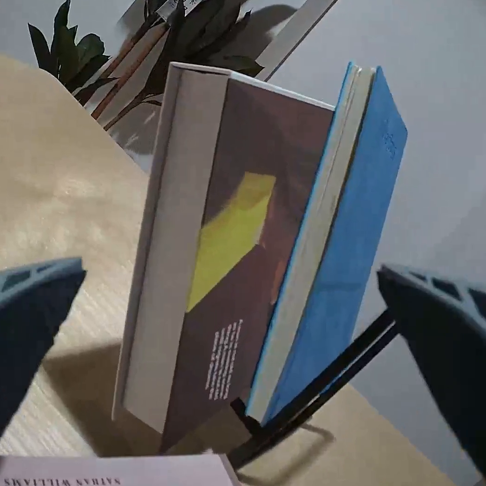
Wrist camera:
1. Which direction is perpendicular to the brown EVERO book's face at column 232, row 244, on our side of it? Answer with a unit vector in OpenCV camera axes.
[0.83, 0.31, -0.45]
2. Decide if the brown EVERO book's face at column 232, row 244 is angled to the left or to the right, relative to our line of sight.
right
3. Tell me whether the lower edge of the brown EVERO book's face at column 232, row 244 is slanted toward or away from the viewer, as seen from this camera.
away
